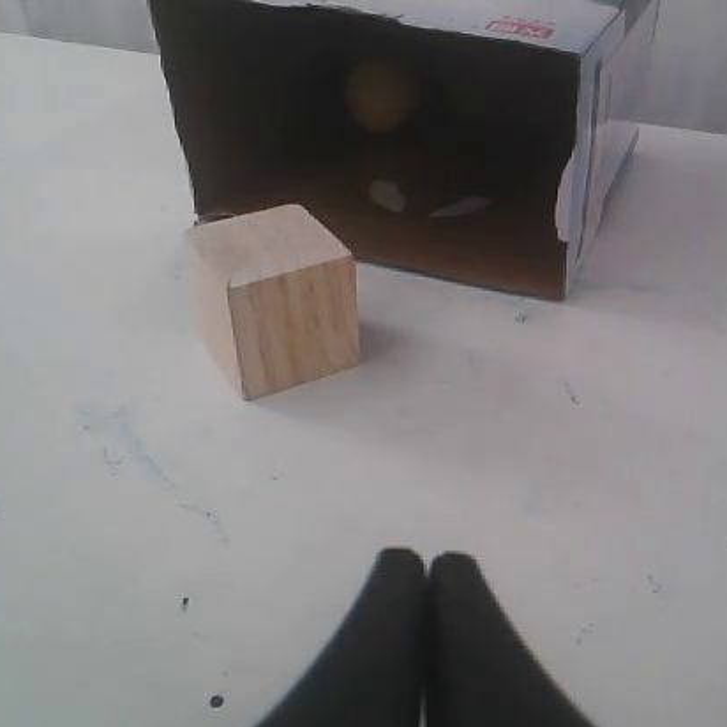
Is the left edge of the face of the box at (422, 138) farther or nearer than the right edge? farther
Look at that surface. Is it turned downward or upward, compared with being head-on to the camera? down
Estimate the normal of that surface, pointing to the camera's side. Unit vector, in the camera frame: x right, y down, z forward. x=-0.47, y=0.57, z=-0.67
